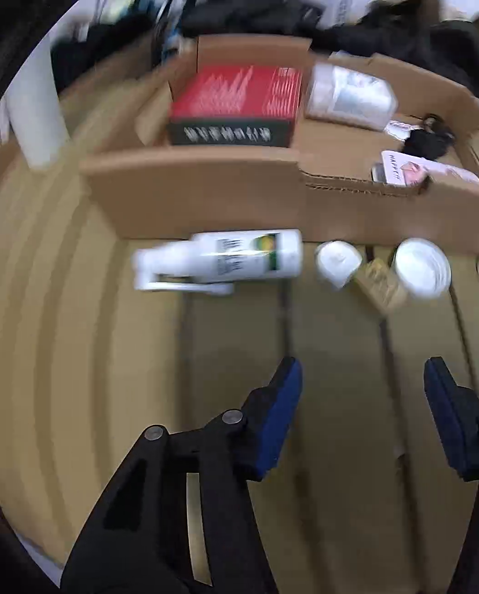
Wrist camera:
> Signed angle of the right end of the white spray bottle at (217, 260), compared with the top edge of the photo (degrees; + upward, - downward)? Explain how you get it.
Ends: right (302, 251); left (134, 273)
Result: 7
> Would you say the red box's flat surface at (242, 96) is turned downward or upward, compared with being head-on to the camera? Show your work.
Normal (right, down, forward): (-0.09, -0.36, -0.93)
Result: upward
